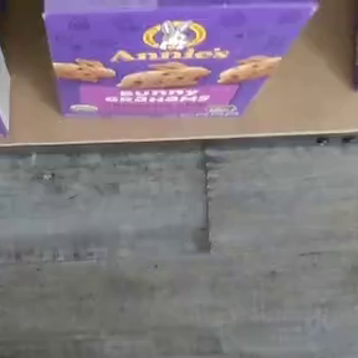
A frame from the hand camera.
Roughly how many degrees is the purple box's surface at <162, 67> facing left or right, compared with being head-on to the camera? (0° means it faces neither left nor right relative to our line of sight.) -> right by 4°
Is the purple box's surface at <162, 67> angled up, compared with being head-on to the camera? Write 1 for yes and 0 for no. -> 0
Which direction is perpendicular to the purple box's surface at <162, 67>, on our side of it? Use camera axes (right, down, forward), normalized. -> x=0.02, y=0.98, z=-0.19
